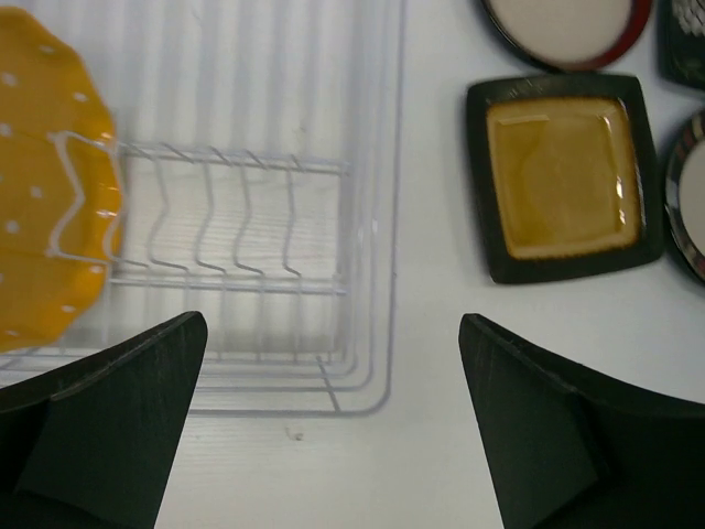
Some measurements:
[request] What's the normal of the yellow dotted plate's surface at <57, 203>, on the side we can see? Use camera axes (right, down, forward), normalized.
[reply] [1.00, 0.02, -0.07]
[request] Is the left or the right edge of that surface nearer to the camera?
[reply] The left edge.
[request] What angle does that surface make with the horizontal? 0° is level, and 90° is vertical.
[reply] 75°.
